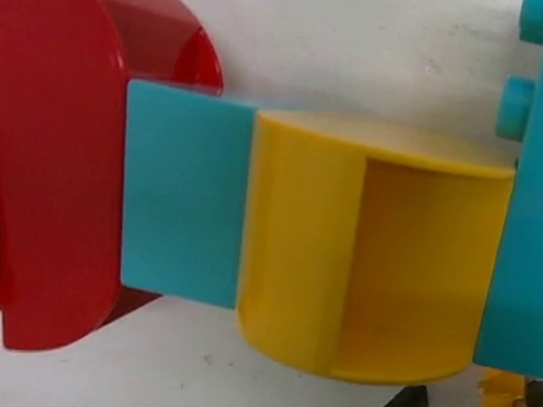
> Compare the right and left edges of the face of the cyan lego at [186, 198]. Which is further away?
the left edge
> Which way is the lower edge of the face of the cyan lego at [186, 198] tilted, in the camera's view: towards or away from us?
away from us
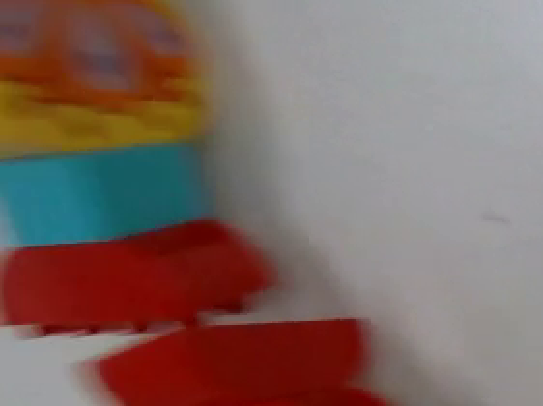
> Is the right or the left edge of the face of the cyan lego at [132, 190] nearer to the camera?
the left edge
